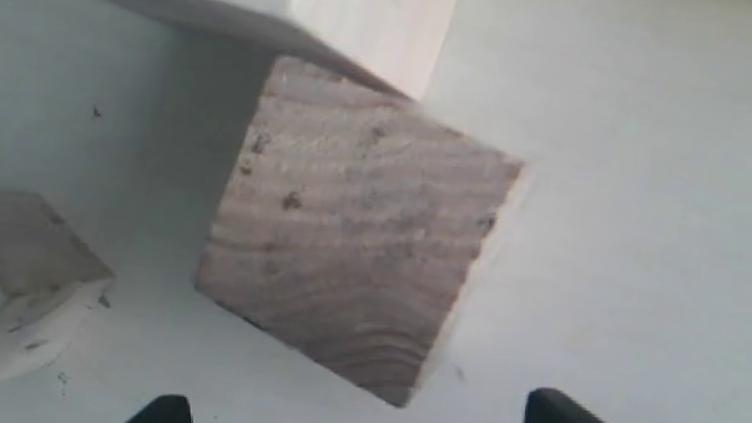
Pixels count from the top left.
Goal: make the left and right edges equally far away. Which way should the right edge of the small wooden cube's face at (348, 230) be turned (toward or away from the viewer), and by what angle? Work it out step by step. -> Normal (right, down, forward): x=-0.28, y=0.04, z=-0.96
Result: Turn it away from the viewer by 19 degrees
